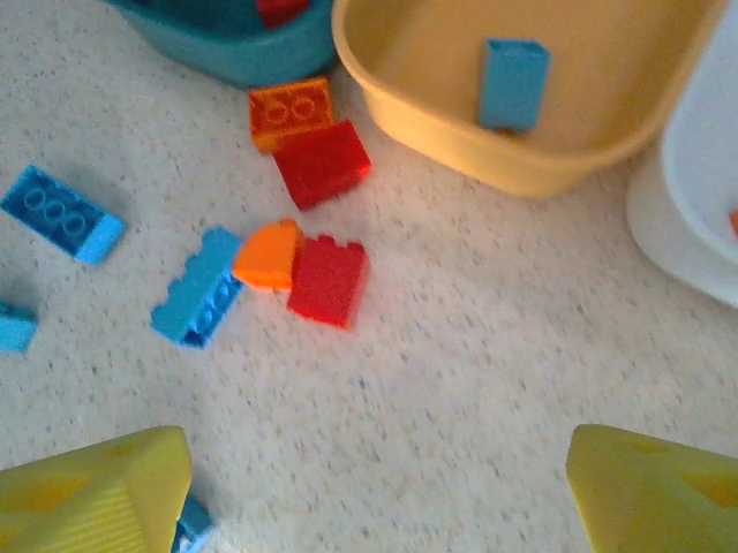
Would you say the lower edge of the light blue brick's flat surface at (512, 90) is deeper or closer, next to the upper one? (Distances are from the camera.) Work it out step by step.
Normal (right, down, forward): (-0.20, 0.58, -0.79)
Result: Deeper.
